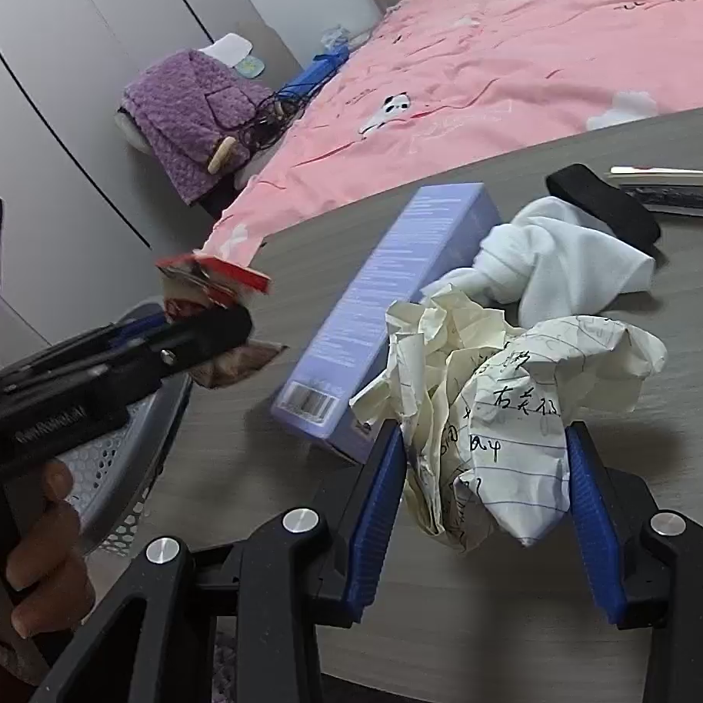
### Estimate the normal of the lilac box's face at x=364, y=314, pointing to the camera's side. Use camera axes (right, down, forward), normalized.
(-0.56, -0.56, -0.61)

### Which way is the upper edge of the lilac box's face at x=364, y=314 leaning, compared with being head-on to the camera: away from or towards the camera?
away

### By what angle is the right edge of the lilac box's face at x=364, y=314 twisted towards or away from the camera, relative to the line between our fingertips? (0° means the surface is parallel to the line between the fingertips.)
towards by 22°

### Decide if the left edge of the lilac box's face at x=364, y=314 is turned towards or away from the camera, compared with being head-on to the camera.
away

